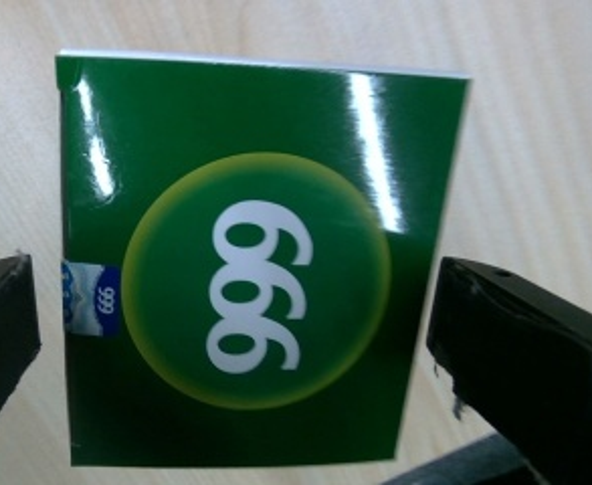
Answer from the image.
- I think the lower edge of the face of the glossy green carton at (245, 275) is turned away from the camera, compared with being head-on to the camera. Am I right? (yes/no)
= yes
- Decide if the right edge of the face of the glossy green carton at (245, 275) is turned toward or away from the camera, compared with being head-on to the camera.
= away from the camera
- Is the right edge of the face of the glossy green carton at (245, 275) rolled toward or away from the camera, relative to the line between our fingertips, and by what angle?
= 4 deg away from the camera
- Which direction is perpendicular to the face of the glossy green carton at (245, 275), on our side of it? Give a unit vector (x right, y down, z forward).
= [0.29, 0.26, -0.92]
